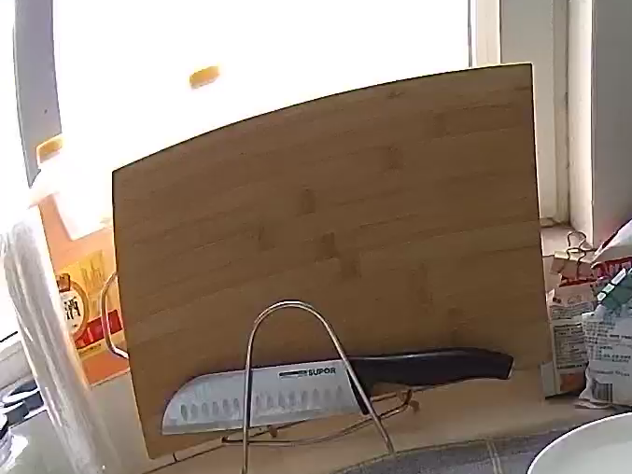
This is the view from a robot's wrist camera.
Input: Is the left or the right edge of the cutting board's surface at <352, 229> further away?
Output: The left edge
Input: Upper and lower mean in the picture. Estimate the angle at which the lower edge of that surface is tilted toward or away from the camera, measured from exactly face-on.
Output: Toward the camera by 5 deg
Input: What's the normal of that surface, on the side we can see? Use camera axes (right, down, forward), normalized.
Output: (-0.22, -0.08, -0.97)
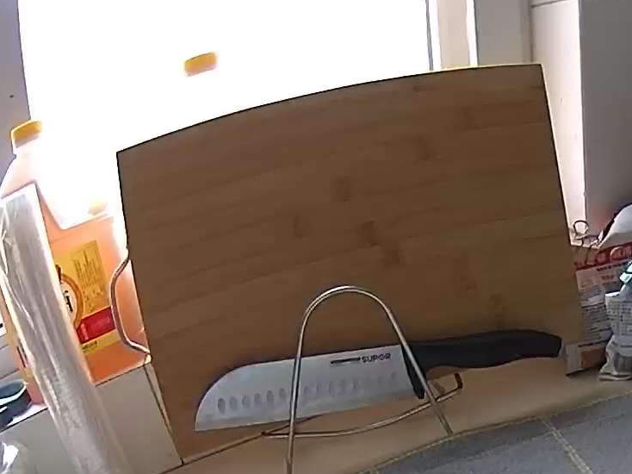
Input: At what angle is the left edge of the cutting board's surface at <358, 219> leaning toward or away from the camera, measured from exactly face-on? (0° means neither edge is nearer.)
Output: Toward the camera by 5 deg
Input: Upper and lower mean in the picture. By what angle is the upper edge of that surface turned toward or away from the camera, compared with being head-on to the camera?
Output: Away from the camera by 8 deg
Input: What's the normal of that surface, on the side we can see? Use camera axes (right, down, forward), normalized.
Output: (0.01, -0.11, -0.99)
